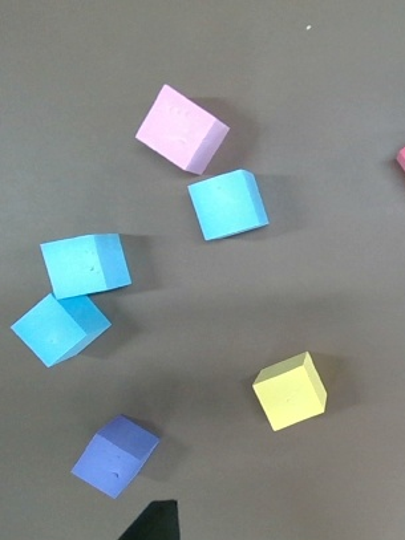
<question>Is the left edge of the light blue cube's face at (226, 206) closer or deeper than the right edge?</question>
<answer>Deeper.</answer>
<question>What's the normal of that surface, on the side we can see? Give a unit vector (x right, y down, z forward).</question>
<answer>(-0.31, 0.09, -0.95)</answer>
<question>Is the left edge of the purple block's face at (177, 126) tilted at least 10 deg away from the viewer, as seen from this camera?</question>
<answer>Yes.</answer>
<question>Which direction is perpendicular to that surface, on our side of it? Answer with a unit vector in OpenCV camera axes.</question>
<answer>(-0.32, 0.13, -0.94)</answer>
